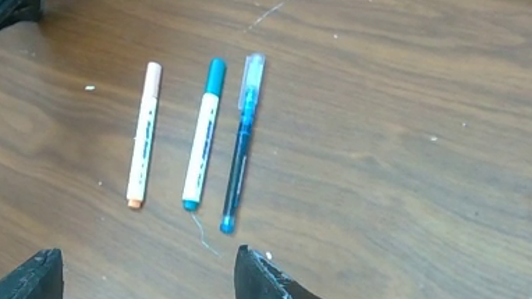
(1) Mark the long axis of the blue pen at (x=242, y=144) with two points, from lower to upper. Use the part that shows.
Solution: (x=227, y=233) and (x=256, y=53)
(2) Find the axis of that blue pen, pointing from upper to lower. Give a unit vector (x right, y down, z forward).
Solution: (-0.14, 0.95, -0.26)
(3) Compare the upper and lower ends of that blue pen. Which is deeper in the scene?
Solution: Upper.
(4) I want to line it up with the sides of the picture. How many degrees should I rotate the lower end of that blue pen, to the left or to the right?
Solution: Turn it 9° right.
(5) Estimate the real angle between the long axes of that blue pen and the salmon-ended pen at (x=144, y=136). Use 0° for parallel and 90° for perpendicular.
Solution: 3°.
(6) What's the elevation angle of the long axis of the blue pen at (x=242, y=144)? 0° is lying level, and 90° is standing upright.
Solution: 0°.
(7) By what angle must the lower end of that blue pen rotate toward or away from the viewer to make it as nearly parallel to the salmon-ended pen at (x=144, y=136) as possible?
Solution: Turn it 1° toward the viewer.
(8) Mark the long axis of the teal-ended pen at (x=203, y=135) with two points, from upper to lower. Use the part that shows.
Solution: (x=219, y=59) and (x=188, y=210)
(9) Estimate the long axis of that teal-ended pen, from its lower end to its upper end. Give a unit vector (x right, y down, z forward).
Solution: (0.17, -0.95, 0.25)
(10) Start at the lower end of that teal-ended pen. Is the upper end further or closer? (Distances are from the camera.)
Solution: Further.
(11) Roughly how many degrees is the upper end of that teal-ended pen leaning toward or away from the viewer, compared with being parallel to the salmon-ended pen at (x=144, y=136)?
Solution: 2° toward.
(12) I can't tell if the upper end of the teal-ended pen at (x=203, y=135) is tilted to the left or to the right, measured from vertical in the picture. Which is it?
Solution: Right.
